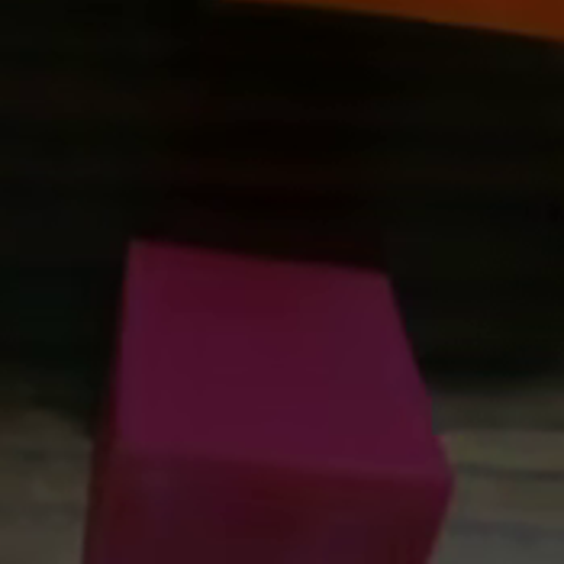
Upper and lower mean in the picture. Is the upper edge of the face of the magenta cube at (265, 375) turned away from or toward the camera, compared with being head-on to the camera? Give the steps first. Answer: Normal (right, down, forward): (0.17, -0.81, -0.56)
Result: away
